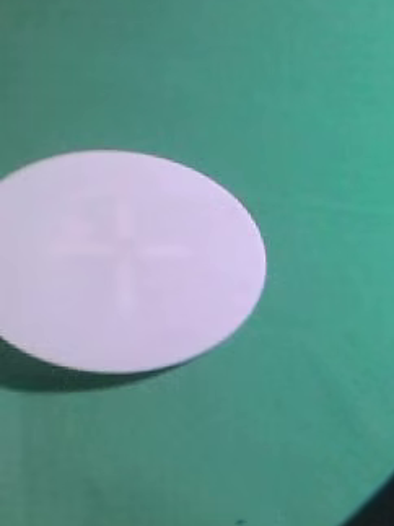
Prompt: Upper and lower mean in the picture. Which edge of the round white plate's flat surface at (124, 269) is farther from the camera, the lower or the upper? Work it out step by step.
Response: Normal (right, down, forward): [0.09, -0.62, -0.78]
Result: The upper edge.

